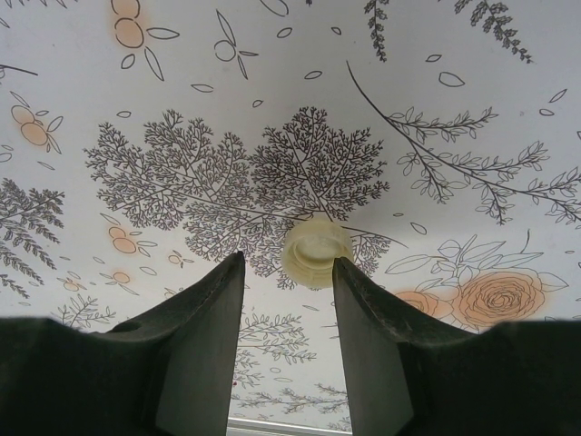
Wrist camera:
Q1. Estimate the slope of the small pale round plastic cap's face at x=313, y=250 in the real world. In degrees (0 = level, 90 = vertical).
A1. 2 deg

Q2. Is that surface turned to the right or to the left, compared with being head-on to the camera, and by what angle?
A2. to the left by 6 deg

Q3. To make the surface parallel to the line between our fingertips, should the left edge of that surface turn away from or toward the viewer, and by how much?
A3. turn it toward the viewer by 7 deg

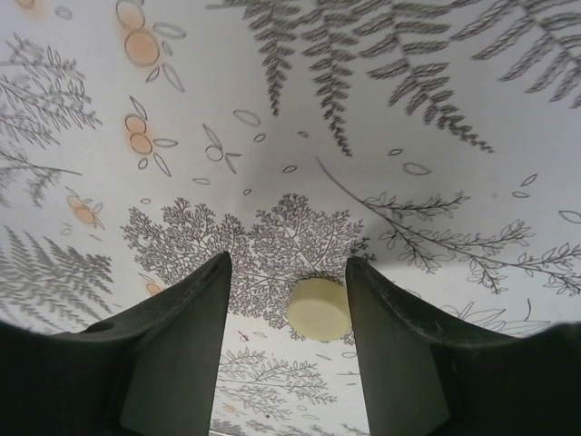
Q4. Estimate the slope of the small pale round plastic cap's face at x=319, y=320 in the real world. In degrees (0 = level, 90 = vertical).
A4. 4 deg

